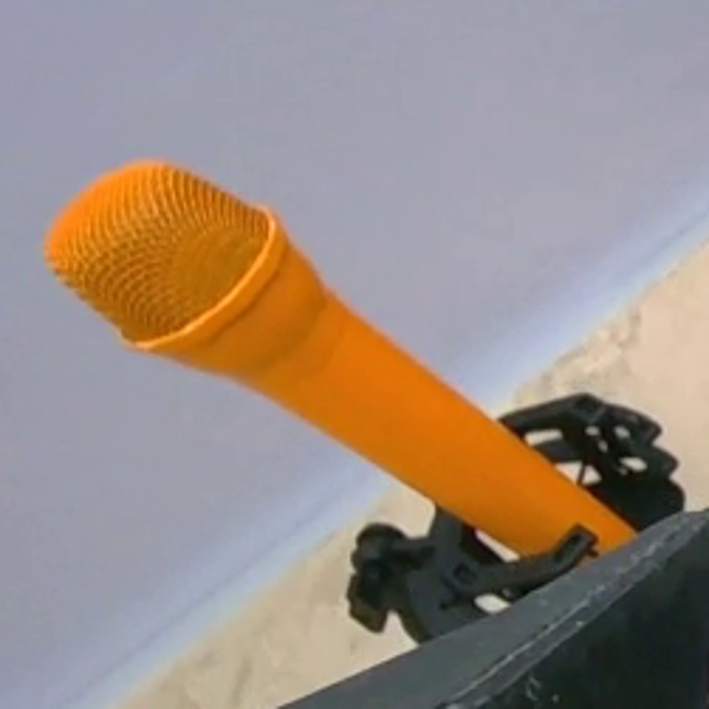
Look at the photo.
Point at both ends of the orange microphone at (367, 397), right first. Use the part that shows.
(611, 560) and (73, 200)

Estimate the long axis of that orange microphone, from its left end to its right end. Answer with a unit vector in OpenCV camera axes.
x=0.67, y=0.54, z=0.51

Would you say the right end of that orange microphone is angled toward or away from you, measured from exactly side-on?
Away.

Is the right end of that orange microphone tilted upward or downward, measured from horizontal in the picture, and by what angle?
34° down.

